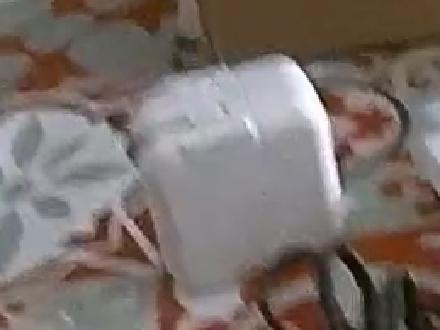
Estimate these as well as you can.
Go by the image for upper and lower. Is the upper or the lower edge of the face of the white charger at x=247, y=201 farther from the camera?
the lower edge
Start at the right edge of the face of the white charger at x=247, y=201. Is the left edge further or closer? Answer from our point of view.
closer
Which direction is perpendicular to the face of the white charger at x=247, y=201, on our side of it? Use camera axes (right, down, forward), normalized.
(0.22, 0.55, -0.81)
